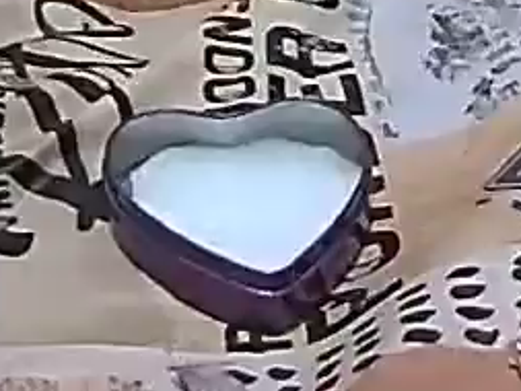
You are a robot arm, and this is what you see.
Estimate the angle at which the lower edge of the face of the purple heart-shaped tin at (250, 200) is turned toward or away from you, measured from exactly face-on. 46° toward
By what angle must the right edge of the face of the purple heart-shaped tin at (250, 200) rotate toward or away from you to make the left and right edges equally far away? turn it 4° away from me
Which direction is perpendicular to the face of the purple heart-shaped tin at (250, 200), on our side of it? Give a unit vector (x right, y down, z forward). (-0.04, -0.72, -0.69)
